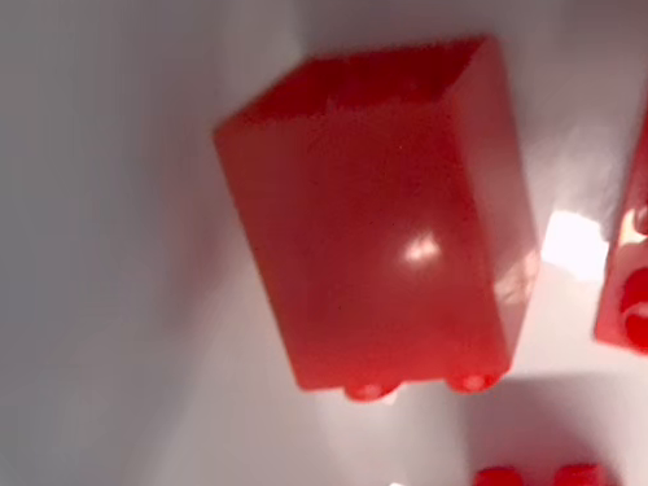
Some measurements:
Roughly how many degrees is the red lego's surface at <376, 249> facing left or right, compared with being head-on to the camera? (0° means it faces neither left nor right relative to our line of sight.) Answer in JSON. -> {"direction": "left", "degrees": 19}
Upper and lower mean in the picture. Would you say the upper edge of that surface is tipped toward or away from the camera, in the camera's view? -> toward
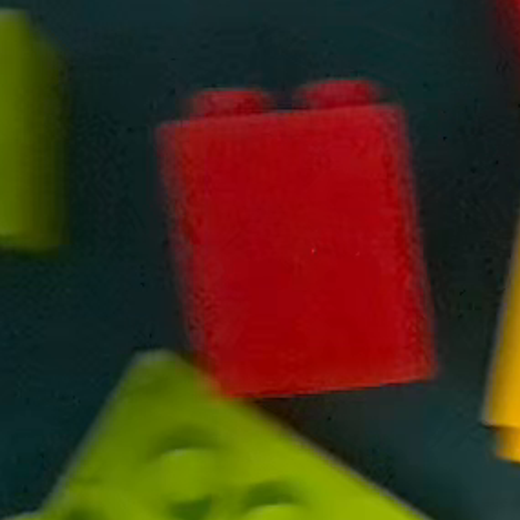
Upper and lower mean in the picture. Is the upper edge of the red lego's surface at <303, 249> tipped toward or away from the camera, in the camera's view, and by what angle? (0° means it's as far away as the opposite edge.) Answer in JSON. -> {"direction": "away", "degrees": 3}
